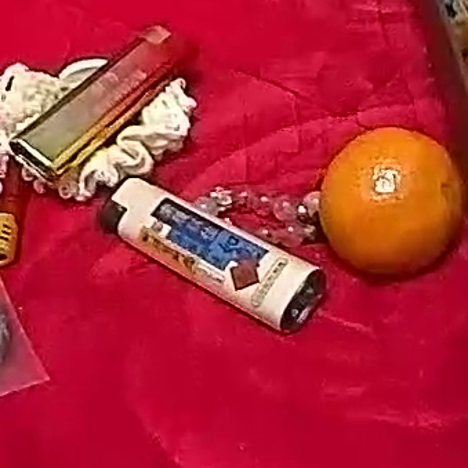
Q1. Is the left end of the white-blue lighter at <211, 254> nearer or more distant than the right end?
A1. more distant

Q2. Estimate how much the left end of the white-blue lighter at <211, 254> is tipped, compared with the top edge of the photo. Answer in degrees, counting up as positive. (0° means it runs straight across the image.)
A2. 30

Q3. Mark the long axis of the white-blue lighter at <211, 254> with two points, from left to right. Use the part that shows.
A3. <109, 194> and <315, 311>

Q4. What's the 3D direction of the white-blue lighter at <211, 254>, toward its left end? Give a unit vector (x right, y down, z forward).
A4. [-0.69, -0.37, 0.63]

